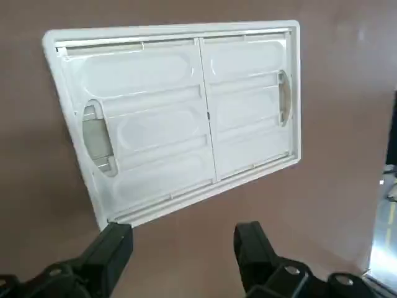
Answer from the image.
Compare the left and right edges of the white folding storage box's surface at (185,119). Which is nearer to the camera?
Left
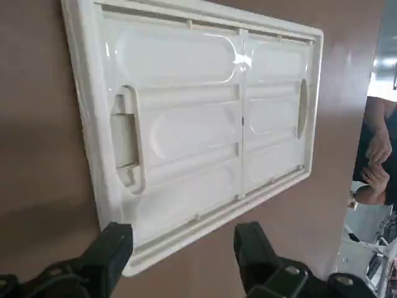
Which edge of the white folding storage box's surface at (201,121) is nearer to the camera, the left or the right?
Left
